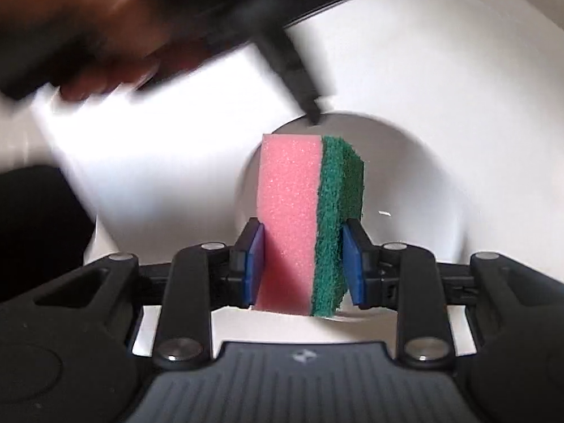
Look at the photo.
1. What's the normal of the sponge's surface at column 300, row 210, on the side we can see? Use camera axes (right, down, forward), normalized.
[-0.25, -0.13, -0.96]
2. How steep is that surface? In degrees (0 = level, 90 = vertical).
26°
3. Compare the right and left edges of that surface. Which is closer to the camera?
right
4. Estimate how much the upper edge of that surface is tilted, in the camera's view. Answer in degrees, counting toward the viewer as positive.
-8
